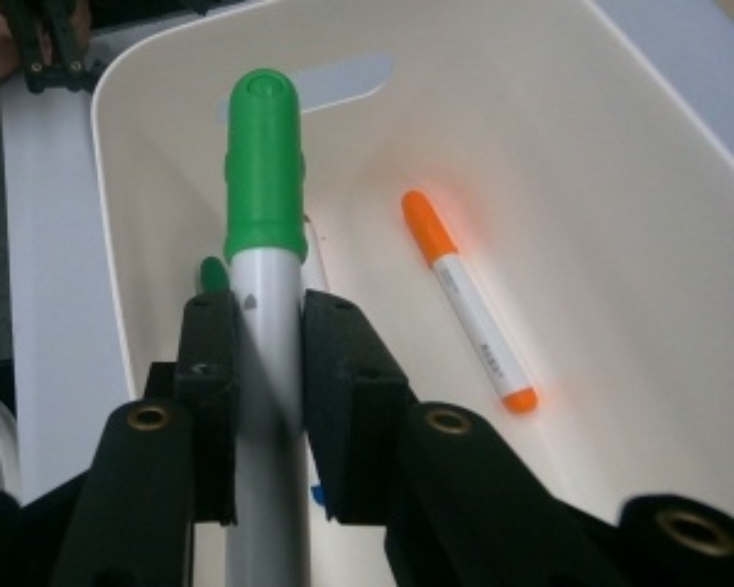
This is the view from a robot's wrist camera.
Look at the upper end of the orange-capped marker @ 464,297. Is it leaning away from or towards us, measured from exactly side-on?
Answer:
Away from us
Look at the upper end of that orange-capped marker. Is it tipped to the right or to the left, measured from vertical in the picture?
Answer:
To the left
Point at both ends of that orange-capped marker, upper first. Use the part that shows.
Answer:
407,193 and 527,411
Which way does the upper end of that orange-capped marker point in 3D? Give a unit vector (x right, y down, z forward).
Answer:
x=-0.38, y=-0.86, z=0.33
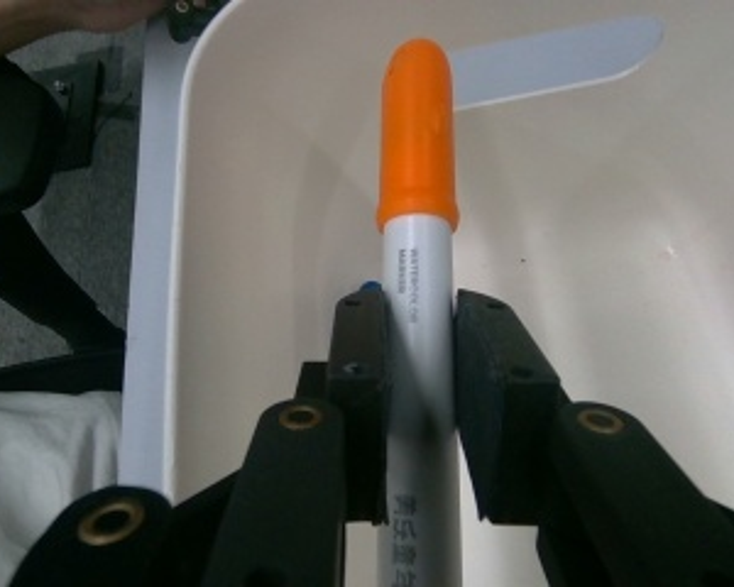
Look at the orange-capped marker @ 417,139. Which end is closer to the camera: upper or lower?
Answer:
The lower end
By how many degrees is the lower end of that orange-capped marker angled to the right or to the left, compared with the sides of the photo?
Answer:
0°
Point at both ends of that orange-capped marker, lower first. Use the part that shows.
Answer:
417,230 and 417,40
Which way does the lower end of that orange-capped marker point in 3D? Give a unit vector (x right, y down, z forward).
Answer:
x=-0.03, y=0.95, z=-0.31
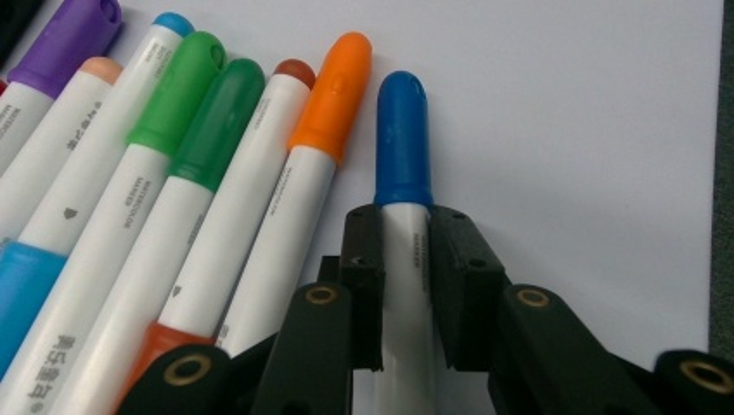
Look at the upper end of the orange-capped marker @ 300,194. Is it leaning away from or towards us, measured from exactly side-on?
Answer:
Away from us
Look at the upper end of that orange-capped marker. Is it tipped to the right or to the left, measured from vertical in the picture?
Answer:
To the right
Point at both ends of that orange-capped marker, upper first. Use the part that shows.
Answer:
358,33 and 241,358
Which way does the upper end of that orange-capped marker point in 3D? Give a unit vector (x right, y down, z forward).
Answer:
x=0.27, y=-0.91, z=0.30
